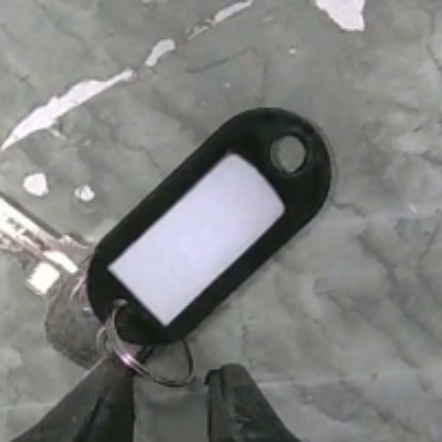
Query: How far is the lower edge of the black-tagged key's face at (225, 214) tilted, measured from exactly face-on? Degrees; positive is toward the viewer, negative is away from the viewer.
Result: -4
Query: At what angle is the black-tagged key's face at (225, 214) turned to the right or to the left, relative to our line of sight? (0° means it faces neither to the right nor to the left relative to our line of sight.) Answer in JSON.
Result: {"direction": "right", "degrees": 1}
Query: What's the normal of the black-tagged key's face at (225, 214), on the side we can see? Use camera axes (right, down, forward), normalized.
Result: [0.02, 0.08, -1.00]
